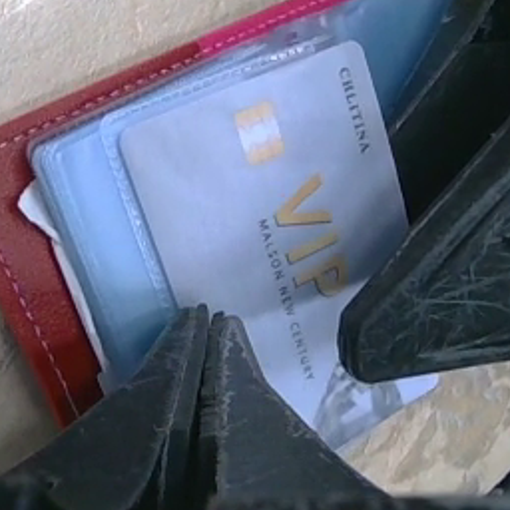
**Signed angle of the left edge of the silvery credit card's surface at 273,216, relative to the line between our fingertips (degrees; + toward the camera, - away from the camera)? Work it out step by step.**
Normal (right, down, forward): (0.42, 0.22, -0.88)
Line between the fingertips: (1.00, 0.00, 0.02)
Result: 23

